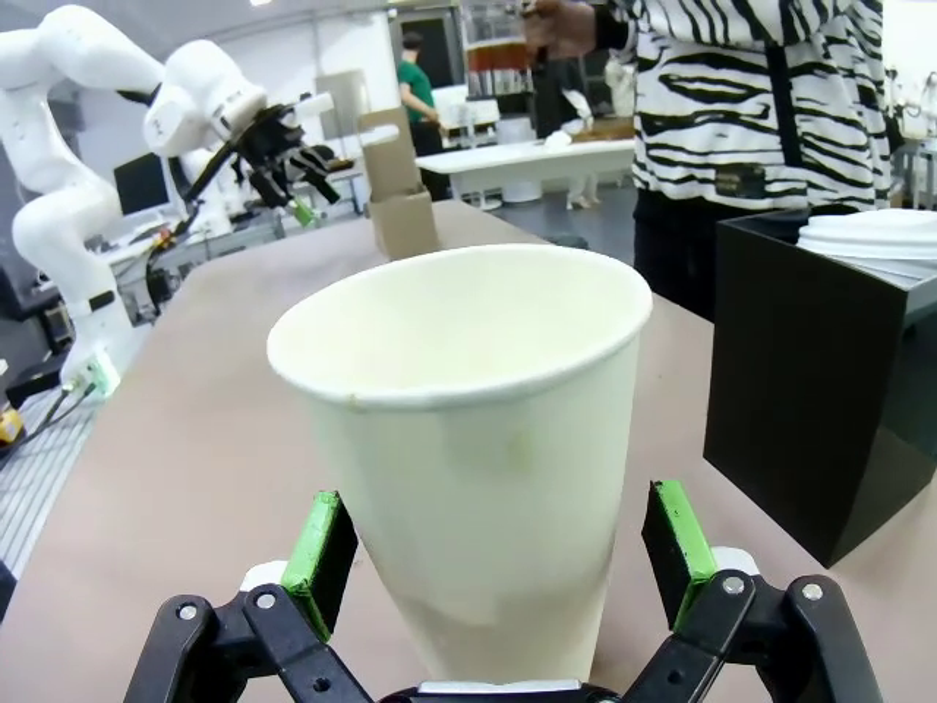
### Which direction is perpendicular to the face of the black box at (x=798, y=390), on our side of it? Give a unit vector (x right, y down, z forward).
[-0.94, 0.26, -0.21]

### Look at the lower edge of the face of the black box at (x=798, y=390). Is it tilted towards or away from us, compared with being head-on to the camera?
away from us

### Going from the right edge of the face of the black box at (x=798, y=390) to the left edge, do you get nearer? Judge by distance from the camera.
no

